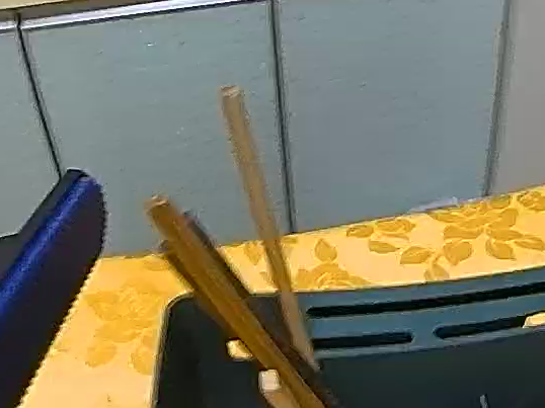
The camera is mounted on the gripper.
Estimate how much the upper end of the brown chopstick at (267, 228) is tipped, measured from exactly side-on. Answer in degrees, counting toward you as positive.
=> 31
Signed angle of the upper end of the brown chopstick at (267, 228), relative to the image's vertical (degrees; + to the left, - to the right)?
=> 16
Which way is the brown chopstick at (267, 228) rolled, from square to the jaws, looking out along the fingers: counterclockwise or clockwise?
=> CCW
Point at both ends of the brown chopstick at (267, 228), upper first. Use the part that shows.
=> (227, 86) and (310, 368)
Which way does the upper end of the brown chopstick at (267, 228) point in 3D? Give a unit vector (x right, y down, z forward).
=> x=-0.23, y=-0.86, z=-0.45
